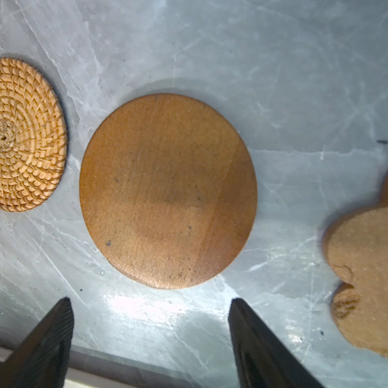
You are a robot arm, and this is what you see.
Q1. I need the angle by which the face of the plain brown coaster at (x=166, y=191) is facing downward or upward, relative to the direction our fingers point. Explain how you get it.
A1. Normal (right, down, forward): (-0.11, 0.18, -0.98)
Fingers: (-0.14, -0.48, 0.87)
Result: Up by 18 degrees.

